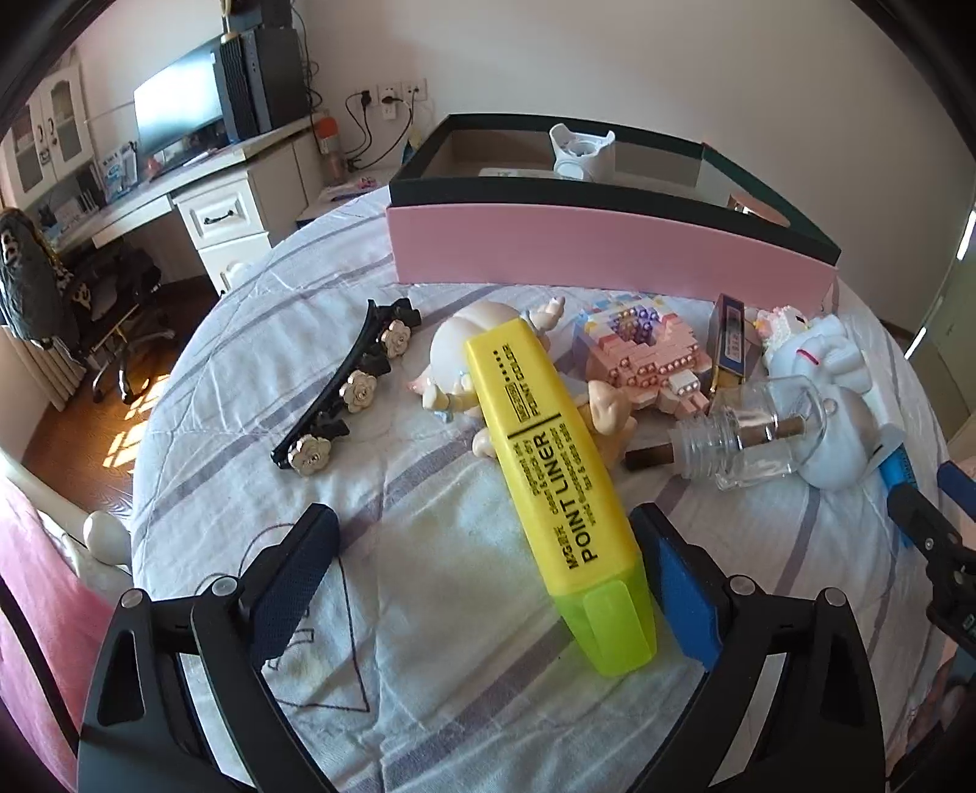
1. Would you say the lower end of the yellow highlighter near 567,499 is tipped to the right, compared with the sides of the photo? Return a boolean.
true
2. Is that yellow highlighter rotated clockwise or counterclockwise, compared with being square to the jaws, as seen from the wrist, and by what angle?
24° CCW
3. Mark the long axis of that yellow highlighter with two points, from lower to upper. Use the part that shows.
631,670 and 494,327
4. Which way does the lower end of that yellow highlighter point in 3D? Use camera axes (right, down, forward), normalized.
x=0.34, y=0.87, z=-0.35
